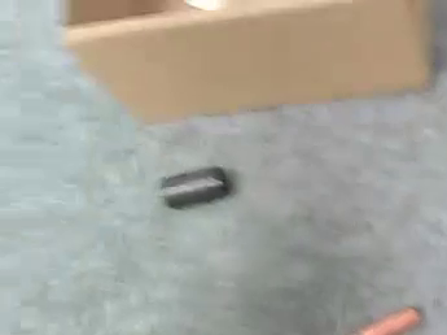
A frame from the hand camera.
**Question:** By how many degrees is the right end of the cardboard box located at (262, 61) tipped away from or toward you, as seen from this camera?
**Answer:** Toward me by 19°.

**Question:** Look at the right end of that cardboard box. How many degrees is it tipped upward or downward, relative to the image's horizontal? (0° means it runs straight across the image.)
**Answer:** Upward by 4°.

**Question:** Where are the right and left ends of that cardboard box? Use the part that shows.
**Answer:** (430, 49) and (73, 75)

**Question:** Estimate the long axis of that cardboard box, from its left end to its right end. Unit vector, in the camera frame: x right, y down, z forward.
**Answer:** [0.92, -0.09, -0.38]

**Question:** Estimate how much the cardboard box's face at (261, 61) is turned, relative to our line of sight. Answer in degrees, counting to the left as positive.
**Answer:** 11

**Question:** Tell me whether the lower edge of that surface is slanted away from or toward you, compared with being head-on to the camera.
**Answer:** Away from me.

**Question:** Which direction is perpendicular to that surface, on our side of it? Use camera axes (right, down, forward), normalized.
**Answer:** [-0.13, 0.84, -0.52]

